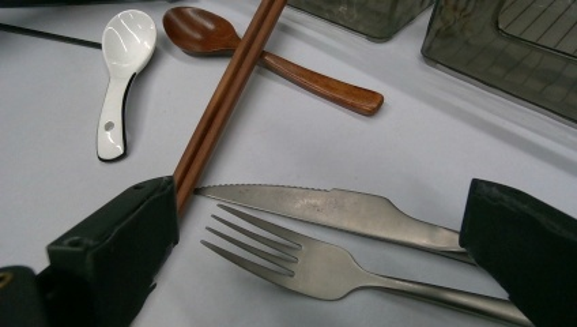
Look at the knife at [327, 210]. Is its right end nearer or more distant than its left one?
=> nearer
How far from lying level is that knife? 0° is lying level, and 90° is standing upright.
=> 1°
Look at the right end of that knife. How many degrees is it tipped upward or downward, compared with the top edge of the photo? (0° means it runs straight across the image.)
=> 12° down
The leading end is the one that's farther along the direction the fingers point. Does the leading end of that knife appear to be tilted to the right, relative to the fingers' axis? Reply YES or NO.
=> NO
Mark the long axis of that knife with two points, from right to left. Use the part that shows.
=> [477, 241] and [197, 182]
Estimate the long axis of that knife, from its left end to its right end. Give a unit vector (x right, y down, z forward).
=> [0.95, 0.16, -0.28]
